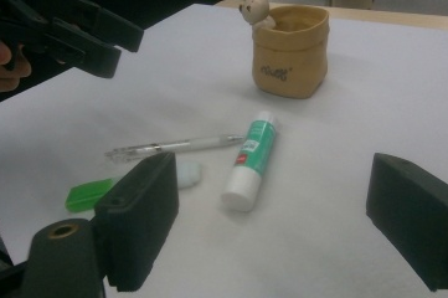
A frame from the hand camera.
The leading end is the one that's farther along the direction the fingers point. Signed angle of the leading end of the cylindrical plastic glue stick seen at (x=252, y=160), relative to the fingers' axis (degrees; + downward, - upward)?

-30

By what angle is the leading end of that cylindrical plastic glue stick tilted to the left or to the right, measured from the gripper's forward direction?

To the right by 18°.

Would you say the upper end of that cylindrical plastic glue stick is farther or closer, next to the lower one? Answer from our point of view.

Farther.

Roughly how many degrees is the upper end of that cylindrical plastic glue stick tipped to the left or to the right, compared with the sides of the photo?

To the right by 19°.

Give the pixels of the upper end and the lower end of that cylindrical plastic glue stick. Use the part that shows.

(x=269, y=112) and (x=234, y=210)

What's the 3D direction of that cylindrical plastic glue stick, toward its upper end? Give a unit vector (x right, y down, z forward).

x=0.33, y=-0.72, z=0.62

